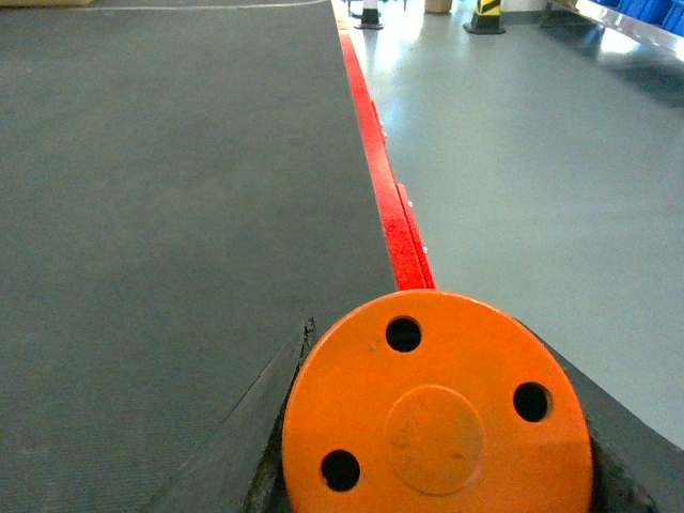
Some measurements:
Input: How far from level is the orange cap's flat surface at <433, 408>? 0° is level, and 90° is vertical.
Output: 32 degrees
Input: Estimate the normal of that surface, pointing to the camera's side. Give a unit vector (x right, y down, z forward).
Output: [-0.05, -0.28, -0.96]
